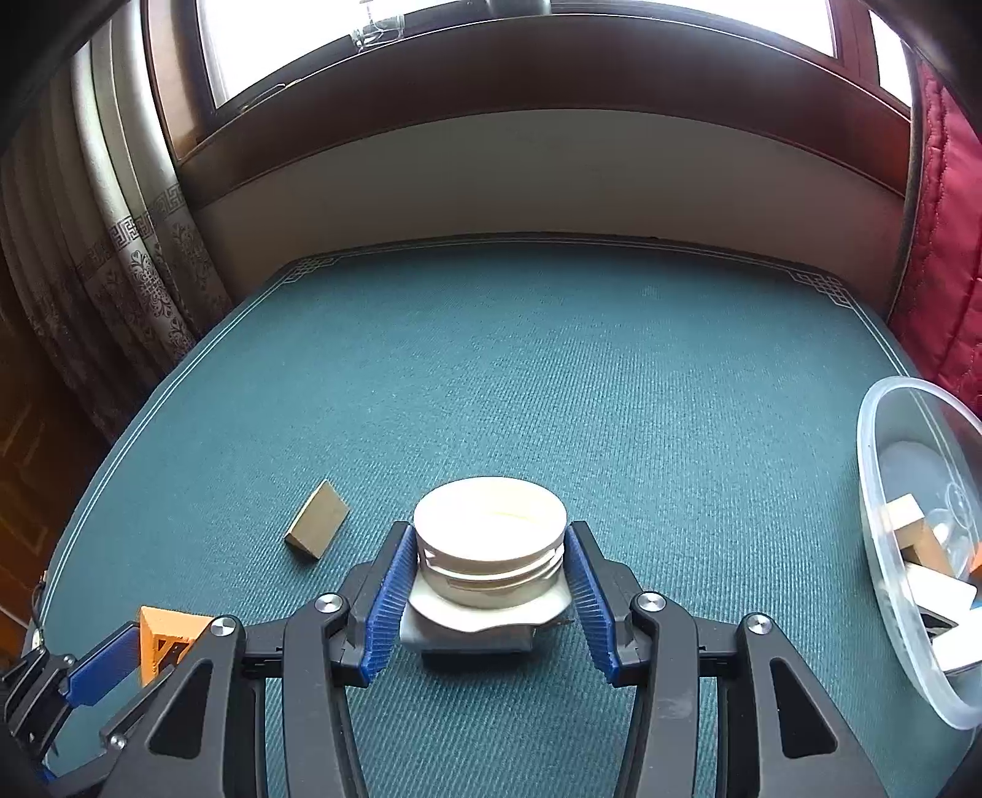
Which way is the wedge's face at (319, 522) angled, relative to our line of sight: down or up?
down

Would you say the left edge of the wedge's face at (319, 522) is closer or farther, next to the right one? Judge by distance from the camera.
closer

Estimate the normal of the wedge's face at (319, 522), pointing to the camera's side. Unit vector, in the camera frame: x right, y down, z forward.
(0.91, 0.21, -0.37)

